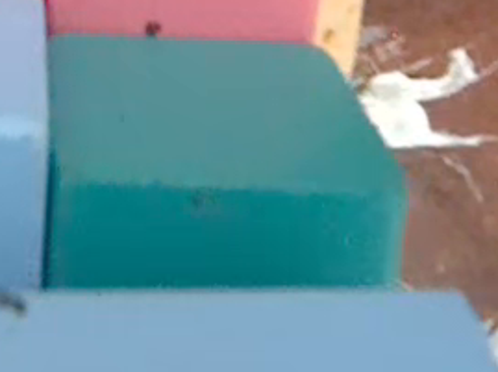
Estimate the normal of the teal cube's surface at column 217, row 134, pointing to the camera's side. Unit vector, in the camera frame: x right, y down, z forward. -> x=0.13, y=-0.85, z=-0.51
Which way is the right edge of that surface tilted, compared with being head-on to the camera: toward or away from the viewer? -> Away from the viewer.
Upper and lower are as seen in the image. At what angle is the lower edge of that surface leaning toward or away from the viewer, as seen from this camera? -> Toward the viewer by 61°.
